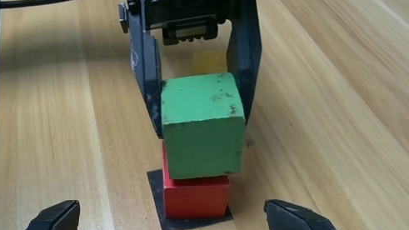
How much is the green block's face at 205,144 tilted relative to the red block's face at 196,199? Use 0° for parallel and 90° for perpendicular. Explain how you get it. Normal (right, down, forward): x=0.11, y=0.56, z=-0.82
Other normal: x=0.11, y=0.66, z=-0.74
Result: 7°
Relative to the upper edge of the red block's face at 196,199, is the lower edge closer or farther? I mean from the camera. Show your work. Normal (right, down, forward): x=0.11, y=0.66, z=-0.74
Result: Farther
